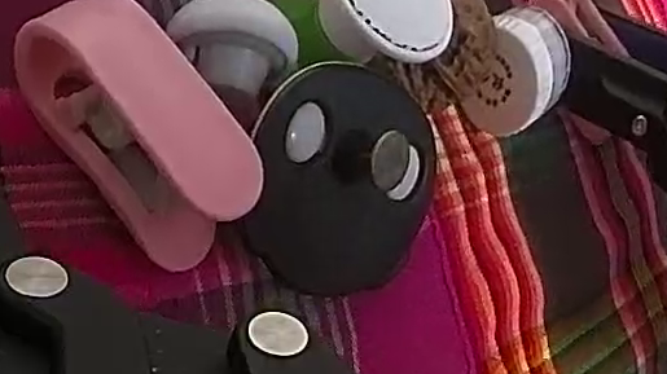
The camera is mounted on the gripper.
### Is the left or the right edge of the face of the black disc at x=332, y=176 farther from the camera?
the right edge

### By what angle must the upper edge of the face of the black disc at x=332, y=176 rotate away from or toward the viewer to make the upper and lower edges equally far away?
turn it 3 degrees away from the viewer

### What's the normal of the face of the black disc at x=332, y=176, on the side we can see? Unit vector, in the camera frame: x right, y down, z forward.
[0.60, 0.05, -0.80]

